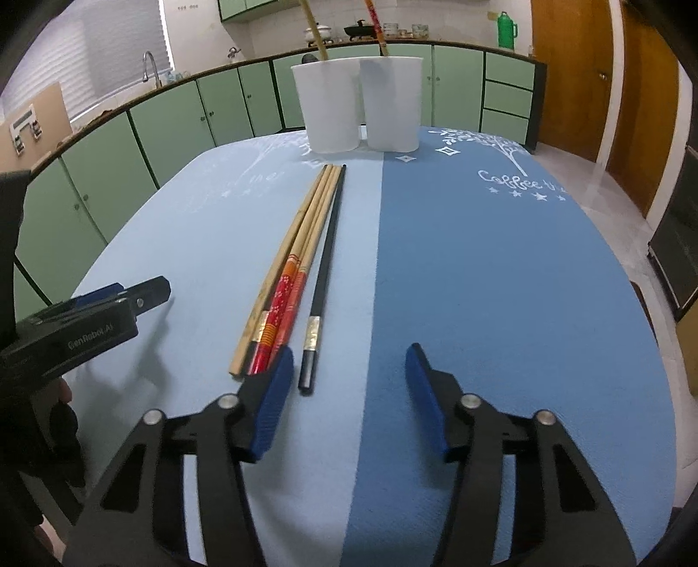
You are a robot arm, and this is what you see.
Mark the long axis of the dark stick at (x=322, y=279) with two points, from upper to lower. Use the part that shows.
(x=345, y=164) and (x=303, y=394)
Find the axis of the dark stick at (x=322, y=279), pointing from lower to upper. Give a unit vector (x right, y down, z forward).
(0.07, -0.74, 0.67)
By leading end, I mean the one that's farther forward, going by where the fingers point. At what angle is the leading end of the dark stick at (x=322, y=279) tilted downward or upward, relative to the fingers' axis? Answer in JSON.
{"direction": "up", "degrees": 34}
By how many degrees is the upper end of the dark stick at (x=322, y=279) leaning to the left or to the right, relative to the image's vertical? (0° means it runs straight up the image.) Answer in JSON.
{"direction": "right", "degrees": 10}
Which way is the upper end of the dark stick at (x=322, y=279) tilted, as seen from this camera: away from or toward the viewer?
Away.
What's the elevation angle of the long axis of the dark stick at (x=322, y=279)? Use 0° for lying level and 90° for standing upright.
1°.
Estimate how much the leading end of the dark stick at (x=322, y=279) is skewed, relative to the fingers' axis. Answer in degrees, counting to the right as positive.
4
